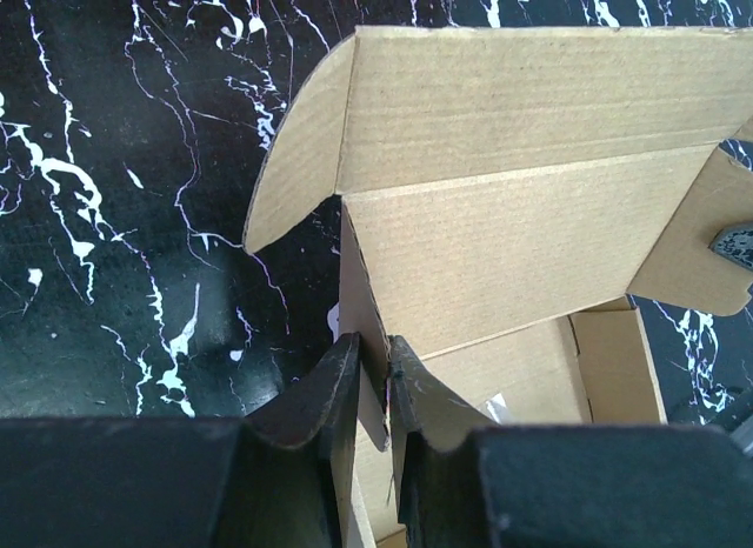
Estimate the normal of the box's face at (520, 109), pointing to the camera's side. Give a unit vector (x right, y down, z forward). [0.37, 0.71, -0.61]
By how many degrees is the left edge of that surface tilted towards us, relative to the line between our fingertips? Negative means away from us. 22
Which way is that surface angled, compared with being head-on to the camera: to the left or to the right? Right
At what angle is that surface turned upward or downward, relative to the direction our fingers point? Down by 1 degree
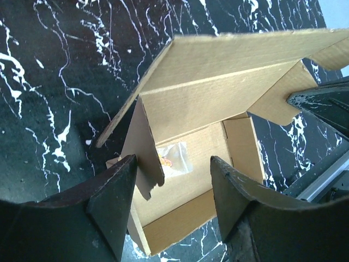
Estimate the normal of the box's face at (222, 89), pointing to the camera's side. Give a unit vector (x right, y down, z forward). [0.42, 0.87, -0.26]
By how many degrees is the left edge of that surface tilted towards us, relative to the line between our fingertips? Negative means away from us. 25
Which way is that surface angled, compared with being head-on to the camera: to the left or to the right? Right
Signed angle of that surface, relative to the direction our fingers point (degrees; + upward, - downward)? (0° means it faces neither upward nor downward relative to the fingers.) -24
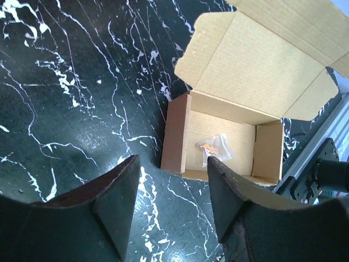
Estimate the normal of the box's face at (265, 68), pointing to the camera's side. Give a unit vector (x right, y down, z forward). [0.27, 0.67, -0.70]
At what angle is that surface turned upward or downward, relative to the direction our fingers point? Up by 6 degrees
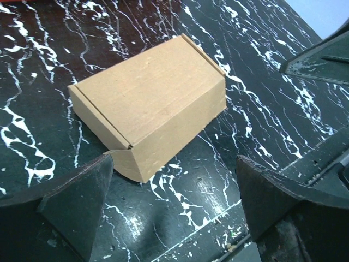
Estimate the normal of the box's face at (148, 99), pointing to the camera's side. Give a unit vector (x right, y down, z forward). [0.31, -0.47, -0.83]
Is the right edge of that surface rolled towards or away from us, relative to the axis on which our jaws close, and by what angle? Away by 17 degrees
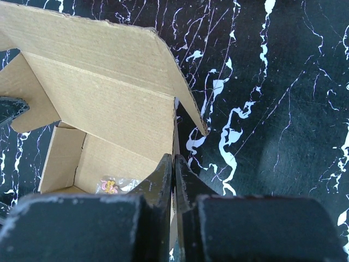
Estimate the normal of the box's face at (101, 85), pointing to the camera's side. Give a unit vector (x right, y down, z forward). [-0.46, 0.69, -0.57]
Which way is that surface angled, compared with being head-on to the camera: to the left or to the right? Left
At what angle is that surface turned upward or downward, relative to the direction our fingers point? Down by 1 degree
